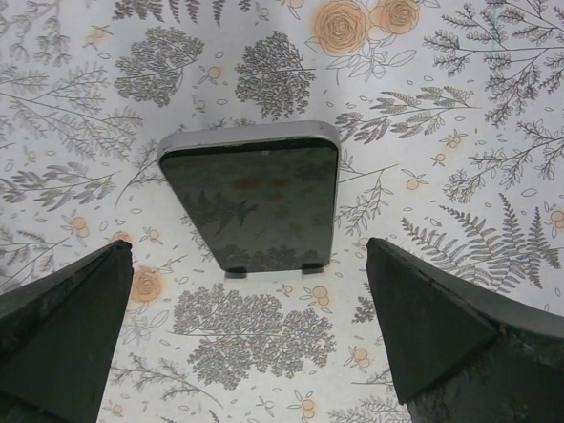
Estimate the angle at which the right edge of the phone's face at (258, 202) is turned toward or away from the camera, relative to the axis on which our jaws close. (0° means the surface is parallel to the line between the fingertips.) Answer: Away by 1 deg
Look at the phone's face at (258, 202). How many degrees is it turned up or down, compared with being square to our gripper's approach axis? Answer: Down by 11 deg
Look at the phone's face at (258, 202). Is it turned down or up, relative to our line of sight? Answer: Down
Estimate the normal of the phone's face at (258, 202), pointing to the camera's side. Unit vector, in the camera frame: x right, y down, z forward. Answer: x=0.05, y=0.89, z=-0.45
